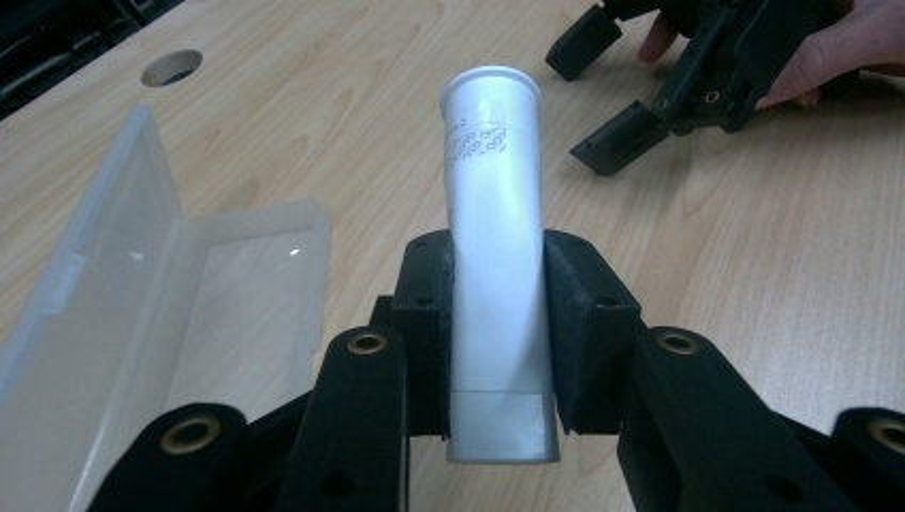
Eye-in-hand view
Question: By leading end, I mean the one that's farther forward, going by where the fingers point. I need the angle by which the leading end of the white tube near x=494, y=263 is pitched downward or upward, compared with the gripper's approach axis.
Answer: up by 52 deg

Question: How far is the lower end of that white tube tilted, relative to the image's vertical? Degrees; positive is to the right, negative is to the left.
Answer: 4

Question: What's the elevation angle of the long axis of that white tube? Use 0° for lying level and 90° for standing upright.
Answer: 14 deg

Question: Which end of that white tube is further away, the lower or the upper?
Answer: upper

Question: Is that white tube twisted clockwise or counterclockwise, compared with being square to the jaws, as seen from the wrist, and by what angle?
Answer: CCW by 2 deg

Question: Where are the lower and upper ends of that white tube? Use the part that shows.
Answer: x=507, y=461 and x=481, y=67

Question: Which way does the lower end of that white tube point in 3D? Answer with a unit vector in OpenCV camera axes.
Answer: [0.03, 0.93, -0.36]

